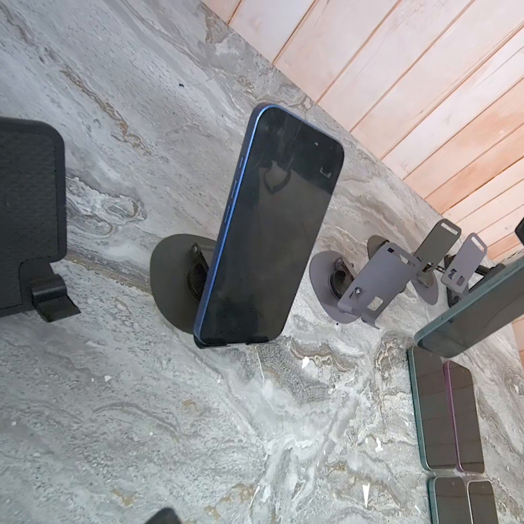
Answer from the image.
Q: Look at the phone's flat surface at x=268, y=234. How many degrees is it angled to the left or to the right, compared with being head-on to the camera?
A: right by 32 degrees
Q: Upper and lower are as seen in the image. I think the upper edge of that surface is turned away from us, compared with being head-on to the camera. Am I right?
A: no
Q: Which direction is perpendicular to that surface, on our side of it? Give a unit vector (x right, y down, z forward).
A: x=0.47, y=0.43, z=-0.77
